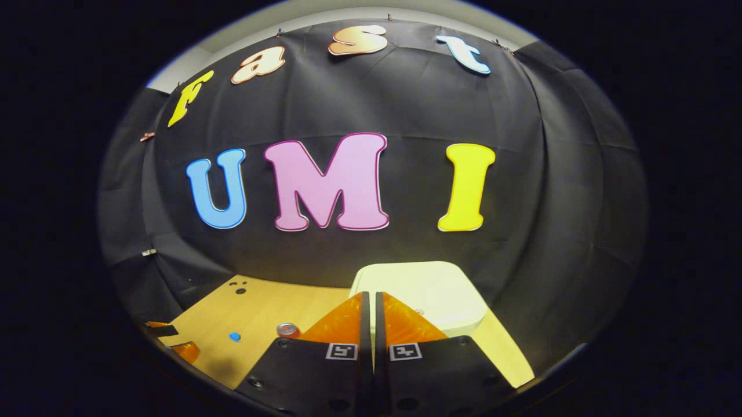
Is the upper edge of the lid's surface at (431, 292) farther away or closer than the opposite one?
Farther away
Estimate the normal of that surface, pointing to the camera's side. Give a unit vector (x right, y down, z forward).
(-0.05, -0.99, -0.15)
